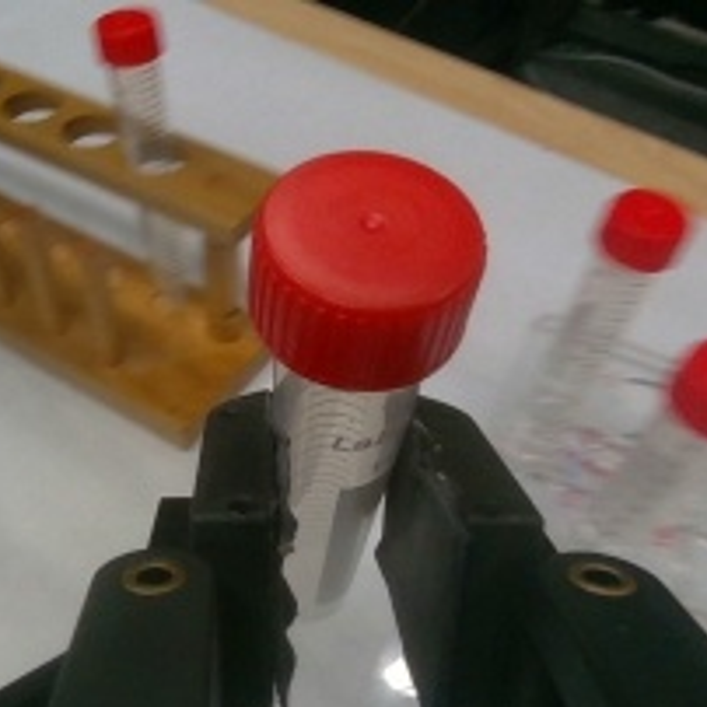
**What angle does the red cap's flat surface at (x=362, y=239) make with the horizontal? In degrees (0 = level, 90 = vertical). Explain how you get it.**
Normal (right, down, forward): x=0.13, y=-0.55, z=-0.83
Up: x=0.12, y=-0.69, z=-0.71
Result: 11 degrees

